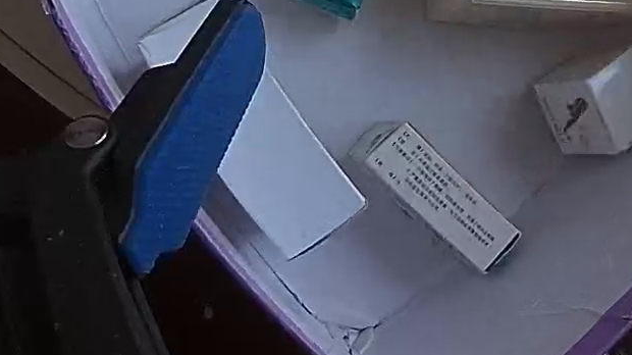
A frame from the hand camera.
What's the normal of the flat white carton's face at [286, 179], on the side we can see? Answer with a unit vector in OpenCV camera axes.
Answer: x=0.21, y=0.03, z=-0.98
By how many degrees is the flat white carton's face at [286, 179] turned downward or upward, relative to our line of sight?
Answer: down by 2°
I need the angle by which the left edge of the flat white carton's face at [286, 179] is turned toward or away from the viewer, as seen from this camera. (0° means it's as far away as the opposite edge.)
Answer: toward by 9°
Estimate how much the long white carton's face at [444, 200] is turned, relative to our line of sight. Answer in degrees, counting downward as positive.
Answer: 6
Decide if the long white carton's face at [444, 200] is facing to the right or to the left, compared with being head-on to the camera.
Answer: right
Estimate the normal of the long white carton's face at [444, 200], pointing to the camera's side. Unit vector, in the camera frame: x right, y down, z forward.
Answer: x=0.17, y=0.09, z=-0.98
